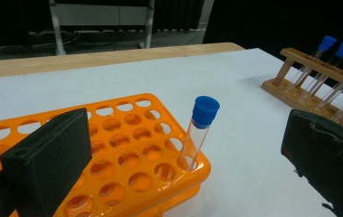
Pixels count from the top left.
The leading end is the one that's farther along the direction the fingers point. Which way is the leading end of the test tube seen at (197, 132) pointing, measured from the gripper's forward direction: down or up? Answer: Down.
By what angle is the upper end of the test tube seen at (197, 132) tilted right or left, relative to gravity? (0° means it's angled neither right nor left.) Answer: 1° left.
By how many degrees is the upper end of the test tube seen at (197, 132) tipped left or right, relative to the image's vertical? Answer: 20° right.
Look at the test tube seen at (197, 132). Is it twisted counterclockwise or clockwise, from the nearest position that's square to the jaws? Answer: Clockwise.
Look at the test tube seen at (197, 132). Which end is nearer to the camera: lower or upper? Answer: Upper.
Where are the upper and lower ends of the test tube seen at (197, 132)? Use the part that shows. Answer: (209, 97) and (184, 169)
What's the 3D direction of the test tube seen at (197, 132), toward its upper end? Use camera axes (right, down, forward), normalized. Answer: (0.16, -0.76, -0.63)
